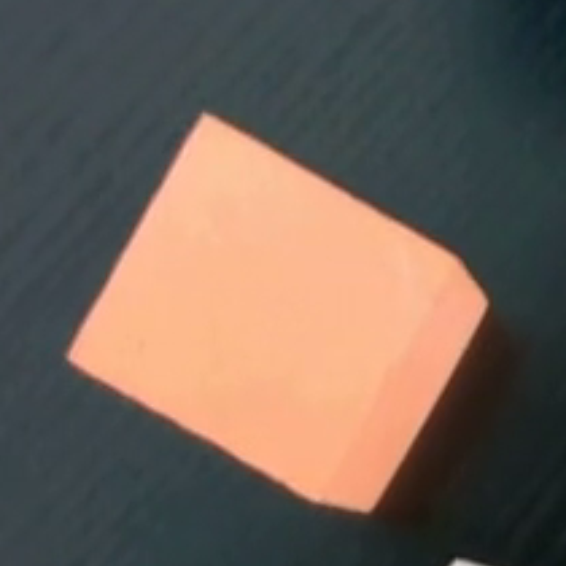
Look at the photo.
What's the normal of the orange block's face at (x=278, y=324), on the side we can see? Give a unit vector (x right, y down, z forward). [-0.27, -0.23, -0.94]
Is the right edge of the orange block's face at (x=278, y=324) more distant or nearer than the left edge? nearer
